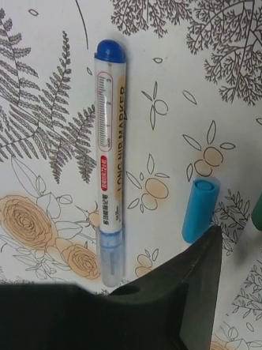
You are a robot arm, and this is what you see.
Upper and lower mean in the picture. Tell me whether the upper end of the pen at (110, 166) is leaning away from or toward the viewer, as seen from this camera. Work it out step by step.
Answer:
Ends: upper (109, 40); lower (112, 286)
Axis, lower to upper (right, down, forward): (0.03, -0.88, -0.48)
Result: Toward the viewer.
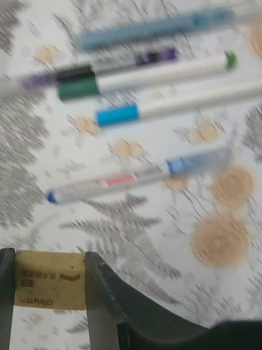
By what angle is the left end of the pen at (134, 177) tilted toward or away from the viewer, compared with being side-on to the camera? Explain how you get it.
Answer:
Ends: left (47, 199); right (231, 154)
Axis, right to left (right, down, forward): (-0.97, 0.23, -0.02)
Result: Toward the viewer by 1 degree.
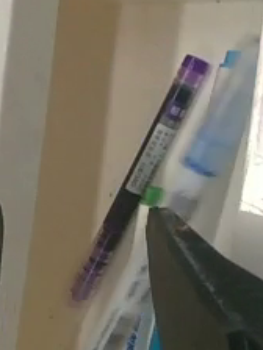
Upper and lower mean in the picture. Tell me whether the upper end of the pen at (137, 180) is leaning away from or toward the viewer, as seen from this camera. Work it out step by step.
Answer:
Ends: upper (198, 58); lower (75, 303)
Axis, lower to upper (right, down, forward): (0.43, -0.87, -0.25)
Result: Toward the viewer.
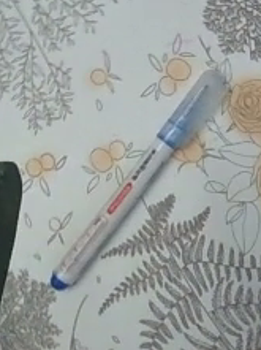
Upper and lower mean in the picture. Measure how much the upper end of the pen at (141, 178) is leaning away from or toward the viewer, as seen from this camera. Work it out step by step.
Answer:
Ends: upper (223, 73); lower (55, 288)
Axis, lower to upper (right, down, forward): (0.61, -0.78, -0.12)
Result: Toward the viewer by 7 degrees.
